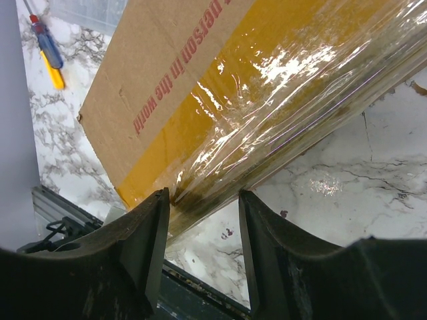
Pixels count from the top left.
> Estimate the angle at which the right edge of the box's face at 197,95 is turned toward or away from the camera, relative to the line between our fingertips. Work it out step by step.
Normal (right, down, forward): (-0.61, 0.17, -0.77)
Line between the fingertips: (1.00, -0.02, -0.02)
Result: 37 degrees toward.
